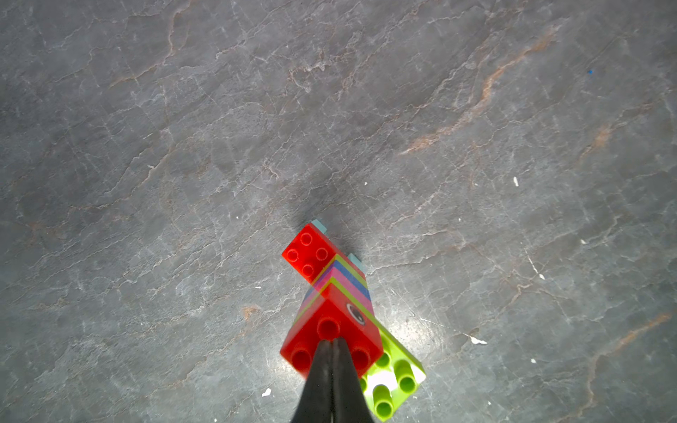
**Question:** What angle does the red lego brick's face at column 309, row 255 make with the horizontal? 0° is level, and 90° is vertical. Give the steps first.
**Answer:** Normal (right, down, forward): (-0.04, -0.04, -1.00)
Up: (-0.04, 0.03, -1.00)
Result: 4°

